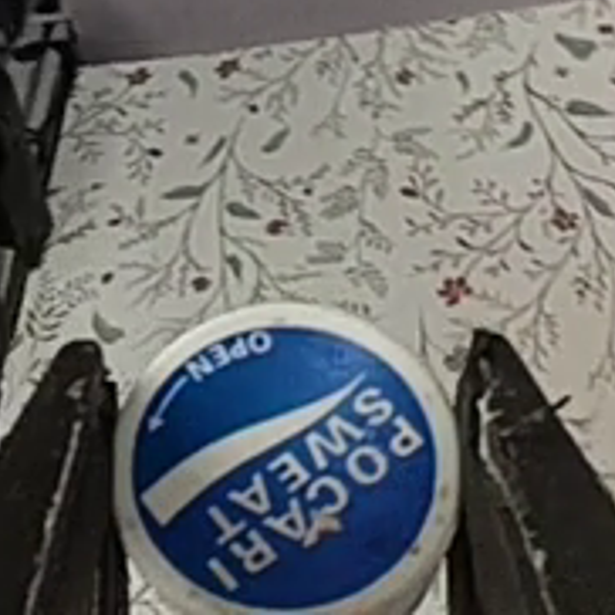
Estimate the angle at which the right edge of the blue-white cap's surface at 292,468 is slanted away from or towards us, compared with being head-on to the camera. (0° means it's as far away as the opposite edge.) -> 4° towards us
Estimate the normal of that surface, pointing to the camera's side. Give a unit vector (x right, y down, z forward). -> x=-0.05, y=-0.21, z=-0.98
